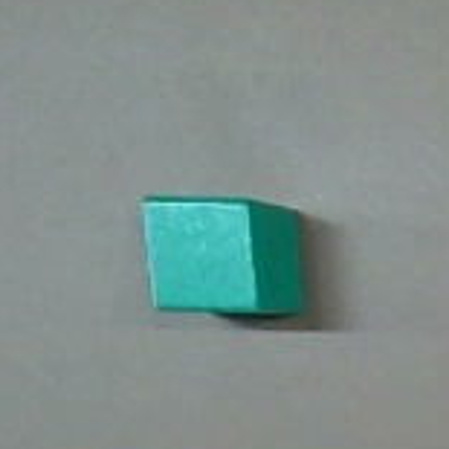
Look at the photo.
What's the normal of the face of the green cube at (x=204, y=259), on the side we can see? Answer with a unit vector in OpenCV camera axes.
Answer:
[-0.45, -0.05, -0.89]
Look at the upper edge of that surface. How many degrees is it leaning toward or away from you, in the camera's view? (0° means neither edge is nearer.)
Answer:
2° away
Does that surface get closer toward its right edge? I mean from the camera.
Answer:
yes
